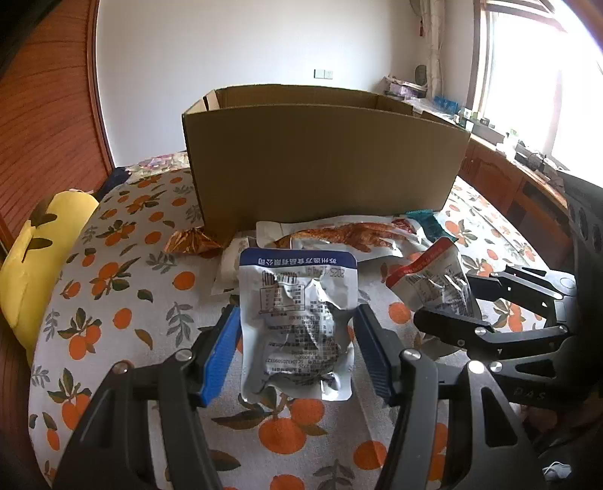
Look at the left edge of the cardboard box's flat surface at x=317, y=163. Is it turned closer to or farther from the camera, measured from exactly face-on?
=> closer
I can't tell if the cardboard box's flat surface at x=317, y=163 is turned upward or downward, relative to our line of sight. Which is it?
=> down
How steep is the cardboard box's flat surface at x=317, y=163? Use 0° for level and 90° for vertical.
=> 88°
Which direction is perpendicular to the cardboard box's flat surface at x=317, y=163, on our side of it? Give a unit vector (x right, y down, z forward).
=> [0.25, 0.70, -0.67]
